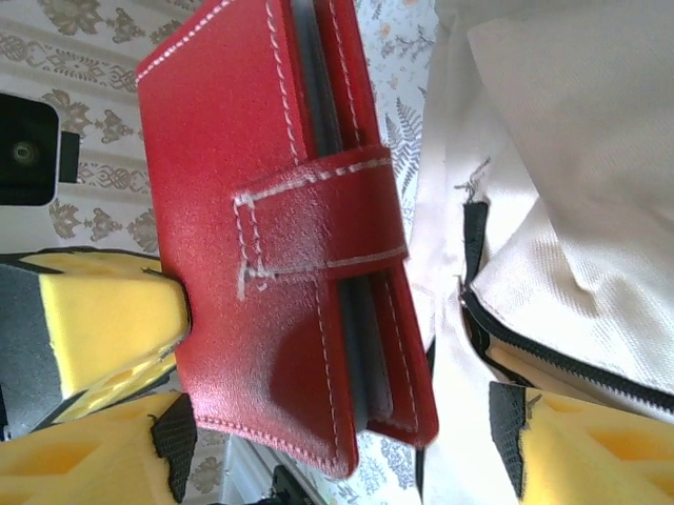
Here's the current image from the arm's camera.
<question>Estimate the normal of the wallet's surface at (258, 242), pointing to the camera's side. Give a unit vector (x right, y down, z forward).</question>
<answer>[-0.63, 0.11, -0.77]</answer>
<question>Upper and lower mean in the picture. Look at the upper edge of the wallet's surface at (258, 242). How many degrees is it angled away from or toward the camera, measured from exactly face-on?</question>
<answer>8 deg toward</answer>
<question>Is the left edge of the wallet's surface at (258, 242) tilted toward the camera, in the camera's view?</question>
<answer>no</answer>
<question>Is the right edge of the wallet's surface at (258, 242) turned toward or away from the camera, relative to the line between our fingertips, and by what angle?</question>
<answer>39 deg toward</answer>
